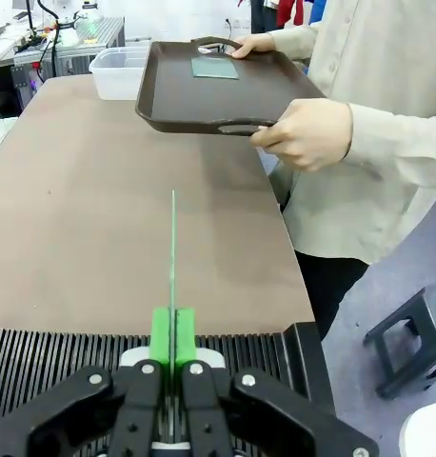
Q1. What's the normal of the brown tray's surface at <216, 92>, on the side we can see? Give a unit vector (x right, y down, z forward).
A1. x=0.10, y=-0.67, z=-0.73

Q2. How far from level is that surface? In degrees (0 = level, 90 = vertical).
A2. 2°

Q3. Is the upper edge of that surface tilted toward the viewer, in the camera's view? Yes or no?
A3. No

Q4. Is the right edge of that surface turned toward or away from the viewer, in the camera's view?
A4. Away

